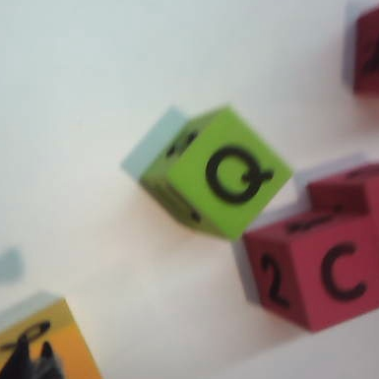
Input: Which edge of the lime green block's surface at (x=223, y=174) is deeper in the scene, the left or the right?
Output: Right.
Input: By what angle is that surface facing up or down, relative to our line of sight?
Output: 2° down.
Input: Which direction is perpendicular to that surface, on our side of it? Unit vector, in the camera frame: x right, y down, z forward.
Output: x=0.38, y=0.07, z=-0.92
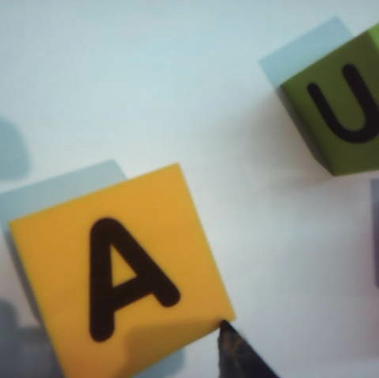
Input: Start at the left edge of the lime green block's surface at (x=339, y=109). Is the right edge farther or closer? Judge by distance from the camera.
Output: Closer.
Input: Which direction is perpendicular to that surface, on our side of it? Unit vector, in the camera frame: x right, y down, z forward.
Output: x=-0.79, y=0.52, z=-0.33
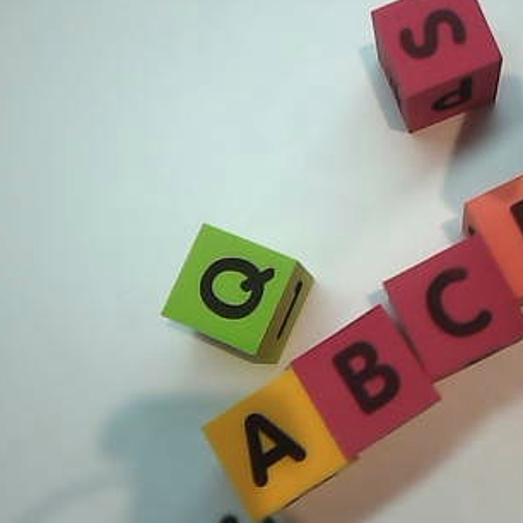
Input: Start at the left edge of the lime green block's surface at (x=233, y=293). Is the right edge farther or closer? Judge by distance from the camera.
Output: Closer.
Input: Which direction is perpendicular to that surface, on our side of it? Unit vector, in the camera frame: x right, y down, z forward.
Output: x=-0.23, y=-0.19, z=-0.96
